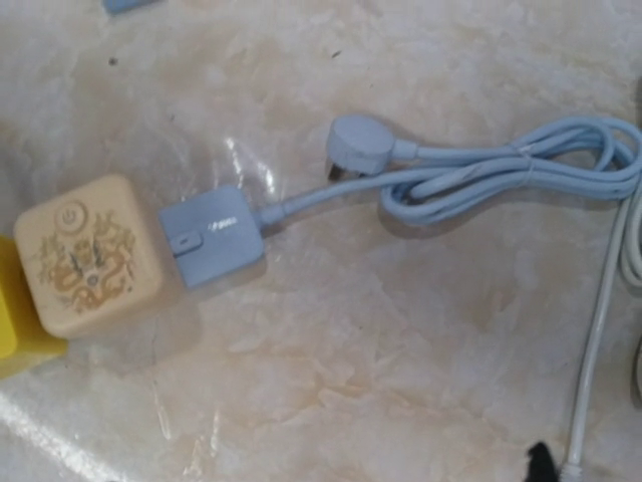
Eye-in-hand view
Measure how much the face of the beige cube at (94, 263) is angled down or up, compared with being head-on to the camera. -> 8° up
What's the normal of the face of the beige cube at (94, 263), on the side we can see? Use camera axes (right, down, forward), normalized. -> (0.11, -0.17, -0.98)
